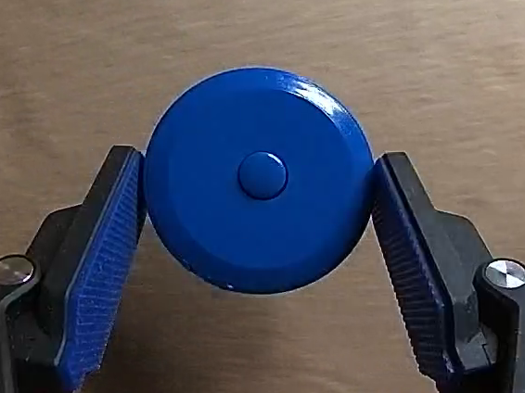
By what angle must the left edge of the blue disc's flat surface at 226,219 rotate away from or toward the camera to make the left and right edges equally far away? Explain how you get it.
Normal (right, down, forward): [0.06, -0.07, -1.00]
Result: 0 deg

